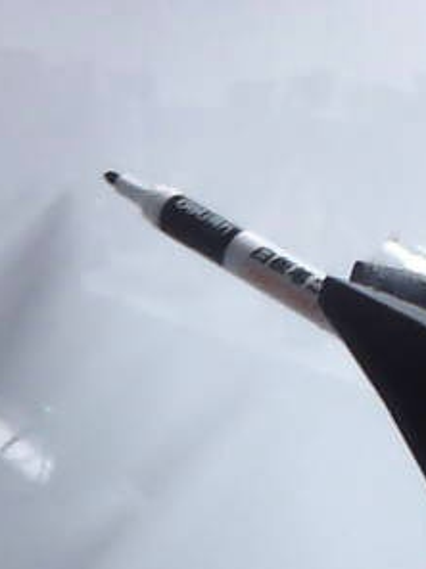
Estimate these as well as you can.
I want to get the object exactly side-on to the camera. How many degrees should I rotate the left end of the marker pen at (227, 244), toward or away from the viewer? Turn it 34° toward the viewer.
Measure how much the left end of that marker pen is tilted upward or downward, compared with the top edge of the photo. 31° up.
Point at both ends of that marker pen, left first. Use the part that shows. (106, 172) and (339, 311)
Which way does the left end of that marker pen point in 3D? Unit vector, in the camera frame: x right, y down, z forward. x=-0.72, y=-0.43, z=0.54
